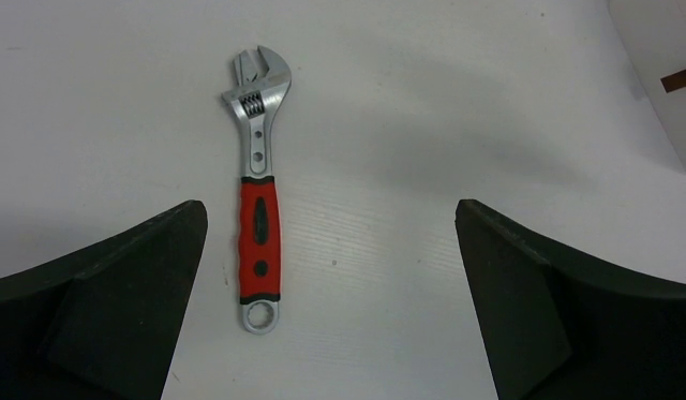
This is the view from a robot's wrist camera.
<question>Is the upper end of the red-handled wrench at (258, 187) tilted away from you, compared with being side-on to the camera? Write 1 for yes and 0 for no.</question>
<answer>1</answer>
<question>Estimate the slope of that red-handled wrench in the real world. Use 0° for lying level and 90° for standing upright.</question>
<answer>0 degrees</answer>
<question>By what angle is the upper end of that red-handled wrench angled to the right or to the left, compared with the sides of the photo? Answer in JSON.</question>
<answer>{"direction": "left", "degrees": 2}</answer>
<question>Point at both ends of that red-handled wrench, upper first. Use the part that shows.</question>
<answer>(254, 46) and (262, 334)</answer>
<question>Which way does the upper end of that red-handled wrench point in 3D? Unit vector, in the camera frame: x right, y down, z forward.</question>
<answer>x=-0.07, y=-0.99, z=0.10</answer>
